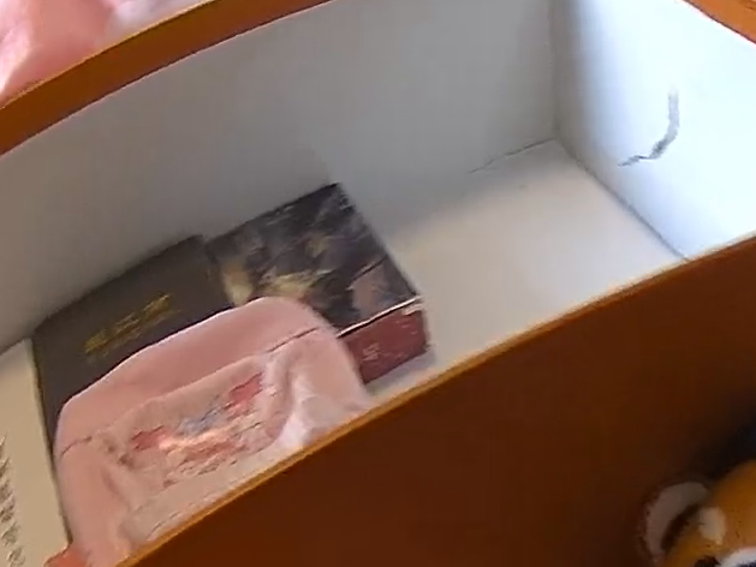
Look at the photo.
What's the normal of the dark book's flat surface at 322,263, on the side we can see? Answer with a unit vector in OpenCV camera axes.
x=-0.19, y=-0.76, z=-0.63
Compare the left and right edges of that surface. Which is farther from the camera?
Left.
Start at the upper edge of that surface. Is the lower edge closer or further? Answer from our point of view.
Closer.
